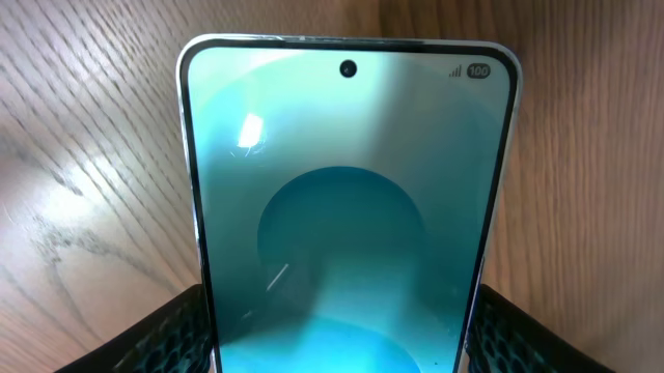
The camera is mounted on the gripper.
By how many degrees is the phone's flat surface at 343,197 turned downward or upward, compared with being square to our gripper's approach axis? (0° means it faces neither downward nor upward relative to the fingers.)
Up by 8 degrees
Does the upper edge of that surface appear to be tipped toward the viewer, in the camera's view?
Yes
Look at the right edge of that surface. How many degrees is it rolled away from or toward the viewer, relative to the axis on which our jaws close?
Toward by 3 degrees
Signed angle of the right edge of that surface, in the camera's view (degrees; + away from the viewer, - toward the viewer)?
-1
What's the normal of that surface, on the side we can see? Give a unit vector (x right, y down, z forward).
x=-0.05, y=0.31, z=-0.95
